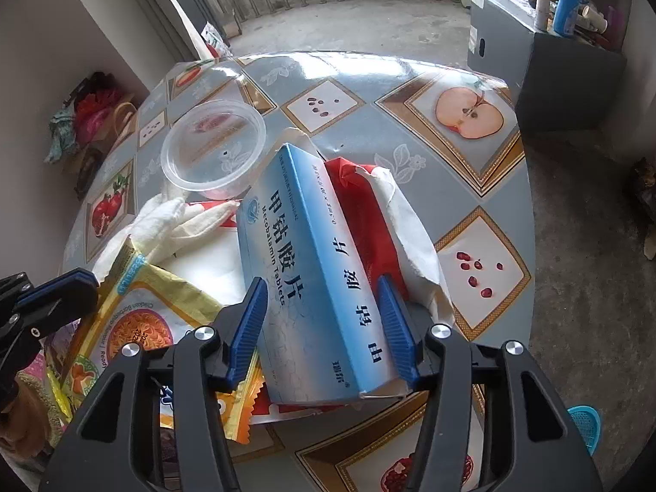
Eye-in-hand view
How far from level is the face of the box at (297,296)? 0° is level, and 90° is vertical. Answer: 33°
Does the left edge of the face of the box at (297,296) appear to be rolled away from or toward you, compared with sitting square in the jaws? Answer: away from me
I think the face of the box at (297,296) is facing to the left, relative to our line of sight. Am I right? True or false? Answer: true
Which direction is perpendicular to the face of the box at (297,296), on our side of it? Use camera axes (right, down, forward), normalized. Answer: x=-0.70, y=-0.12, z=-0.70
